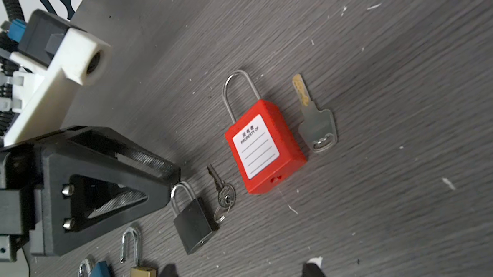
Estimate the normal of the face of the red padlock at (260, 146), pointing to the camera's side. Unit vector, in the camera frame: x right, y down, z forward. (-0.64, -0.13, -0.76)
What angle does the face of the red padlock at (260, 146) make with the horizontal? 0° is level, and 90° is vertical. 1°
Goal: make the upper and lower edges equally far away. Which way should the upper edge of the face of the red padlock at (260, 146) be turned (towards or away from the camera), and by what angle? turn it towards the camera by 8°
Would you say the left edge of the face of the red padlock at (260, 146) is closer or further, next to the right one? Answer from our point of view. further
